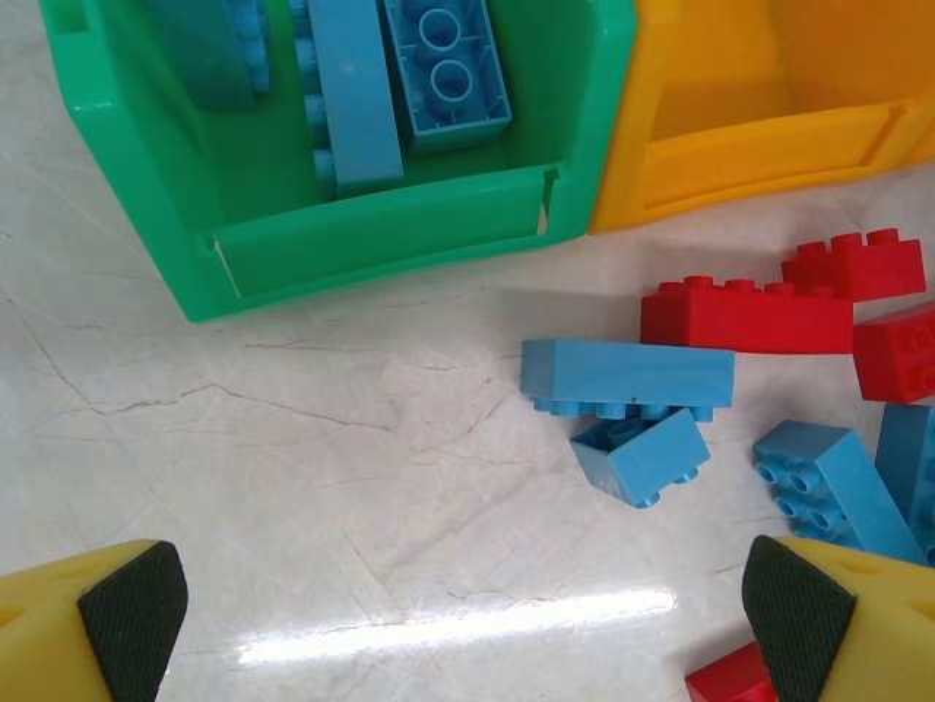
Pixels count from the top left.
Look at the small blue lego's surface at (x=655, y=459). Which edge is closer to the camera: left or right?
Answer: Left.
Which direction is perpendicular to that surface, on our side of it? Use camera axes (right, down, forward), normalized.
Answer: (0.20, -0.01, -0.98)
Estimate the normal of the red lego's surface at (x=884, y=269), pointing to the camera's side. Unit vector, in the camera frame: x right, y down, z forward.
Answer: (0.20, -0.01, -0.98)
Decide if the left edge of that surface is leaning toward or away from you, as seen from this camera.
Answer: Toward.
